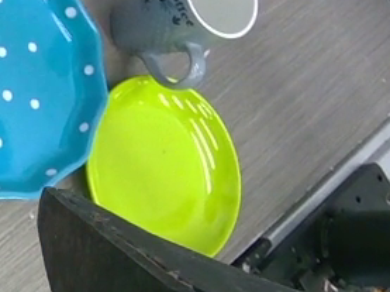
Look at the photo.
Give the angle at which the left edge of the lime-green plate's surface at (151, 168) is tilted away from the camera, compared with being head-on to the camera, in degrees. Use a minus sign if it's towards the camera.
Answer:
-44
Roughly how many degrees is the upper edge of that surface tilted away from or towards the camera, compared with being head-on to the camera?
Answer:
7 degrees away from the camera
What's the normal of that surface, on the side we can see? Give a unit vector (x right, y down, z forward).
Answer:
x=0.73, y=-0.12, z=-0.67
